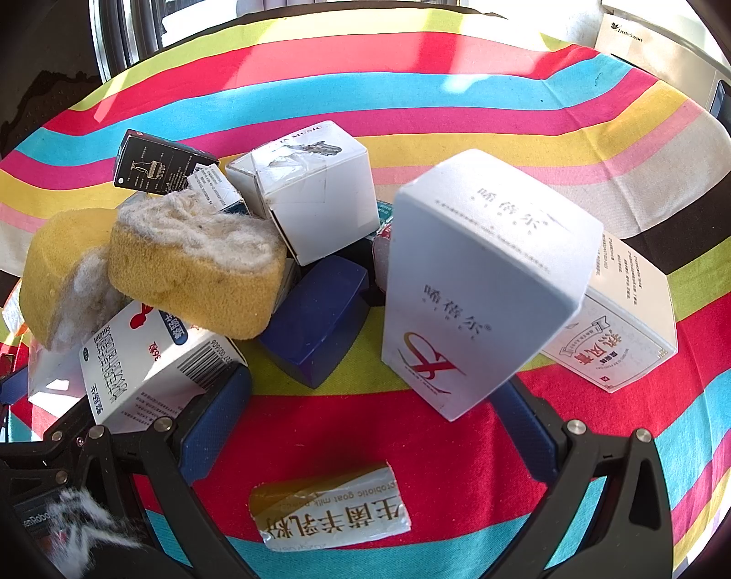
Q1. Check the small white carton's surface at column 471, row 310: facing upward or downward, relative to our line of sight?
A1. down

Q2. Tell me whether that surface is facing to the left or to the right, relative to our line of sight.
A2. left

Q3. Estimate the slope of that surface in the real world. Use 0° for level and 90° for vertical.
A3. 88°

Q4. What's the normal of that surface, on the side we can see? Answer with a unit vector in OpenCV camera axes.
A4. x=-0.71, y=0.56, z=-0.43

